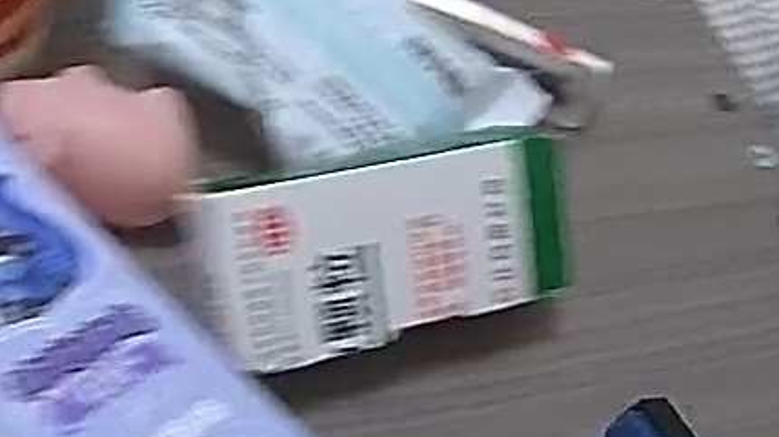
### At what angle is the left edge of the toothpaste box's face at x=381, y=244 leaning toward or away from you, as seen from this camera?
toward by 24°

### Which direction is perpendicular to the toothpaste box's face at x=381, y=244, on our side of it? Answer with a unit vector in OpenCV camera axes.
[0.41, 0.10, -0.91]

